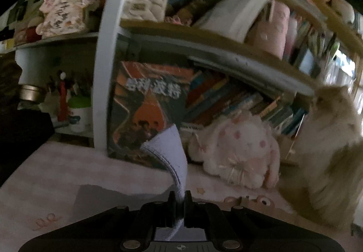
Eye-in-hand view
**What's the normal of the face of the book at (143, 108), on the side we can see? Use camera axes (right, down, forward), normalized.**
(-0.09, 0.13, -0.99)

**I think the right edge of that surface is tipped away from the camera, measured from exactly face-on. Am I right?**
nope

